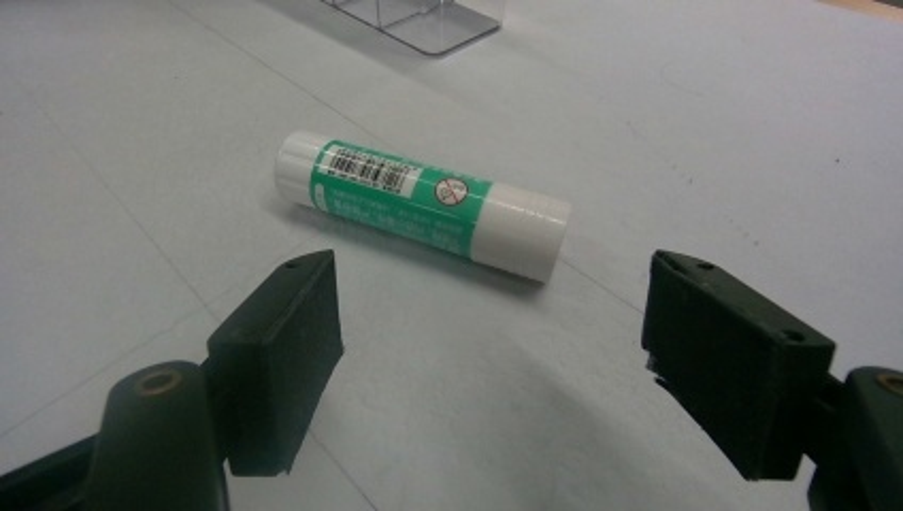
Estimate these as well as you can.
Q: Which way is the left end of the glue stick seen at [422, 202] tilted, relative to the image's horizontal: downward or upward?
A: Up.
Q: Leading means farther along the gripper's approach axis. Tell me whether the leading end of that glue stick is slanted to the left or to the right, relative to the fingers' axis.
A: Left.
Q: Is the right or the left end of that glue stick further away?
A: Left.
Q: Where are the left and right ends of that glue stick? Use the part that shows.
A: [277, 158] and [560, 244]
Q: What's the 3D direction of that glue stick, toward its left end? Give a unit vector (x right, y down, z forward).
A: x=-0.93, y=-0.30, z=0.19
